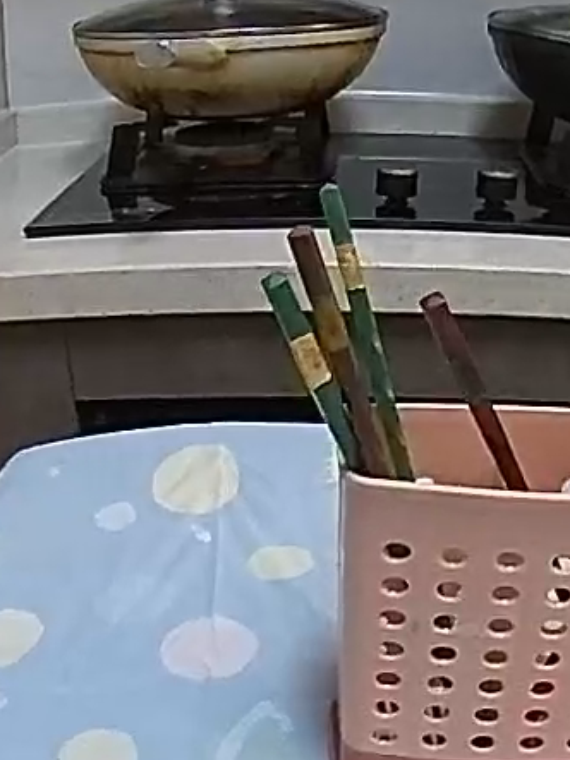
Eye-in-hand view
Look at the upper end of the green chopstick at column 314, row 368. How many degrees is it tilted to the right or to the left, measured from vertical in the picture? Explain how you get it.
Ends: upper column 271, row 272; lower column 356, row 465
Result: 24° left.
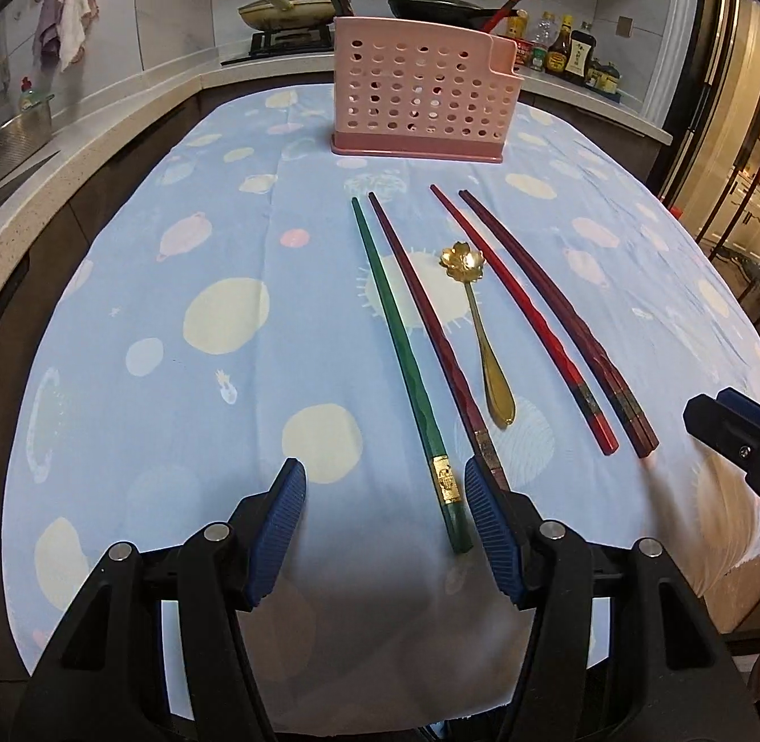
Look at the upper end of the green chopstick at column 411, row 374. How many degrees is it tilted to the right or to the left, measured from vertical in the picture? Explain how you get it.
Ends: upper column 352, row 198; lower column 465, row 552
Result: 18° left.
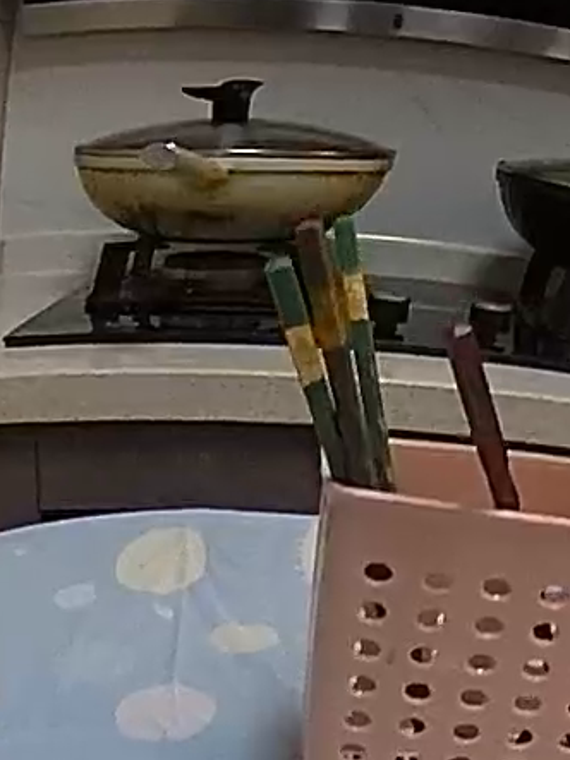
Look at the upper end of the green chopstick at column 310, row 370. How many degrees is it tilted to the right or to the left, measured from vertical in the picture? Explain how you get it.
Ends: upper column 276, row 254; lower column 344, row 487
Result: 16° left.
